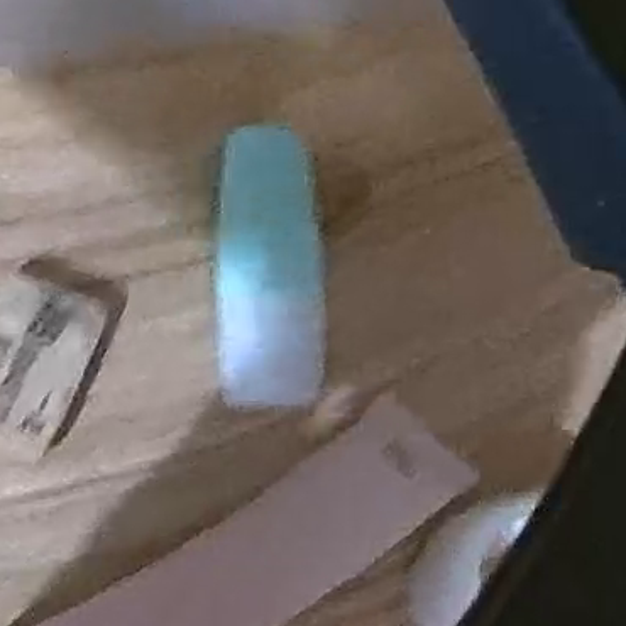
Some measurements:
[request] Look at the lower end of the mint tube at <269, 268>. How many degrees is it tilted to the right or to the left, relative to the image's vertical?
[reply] right by 2°
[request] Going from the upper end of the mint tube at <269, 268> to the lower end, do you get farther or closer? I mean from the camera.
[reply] closer
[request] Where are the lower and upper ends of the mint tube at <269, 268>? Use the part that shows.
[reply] <271, 410> and <263, 124>
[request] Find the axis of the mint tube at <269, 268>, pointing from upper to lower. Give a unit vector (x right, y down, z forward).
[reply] (0.07, 0.97, -0.22)
